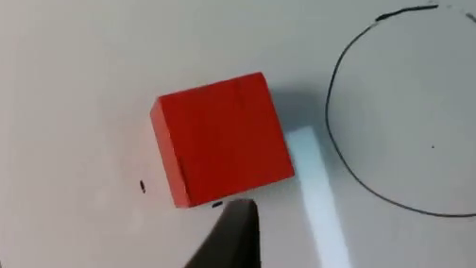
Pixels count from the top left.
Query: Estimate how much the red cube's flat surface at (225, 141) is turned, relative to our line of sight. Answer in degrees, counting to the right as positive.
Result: 10
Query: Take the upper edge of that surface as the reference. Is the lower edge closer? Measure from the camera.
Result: yes
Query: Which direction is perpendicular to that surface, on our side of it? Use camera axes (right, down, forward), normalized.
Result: (0.18, -0.16, -0.97)
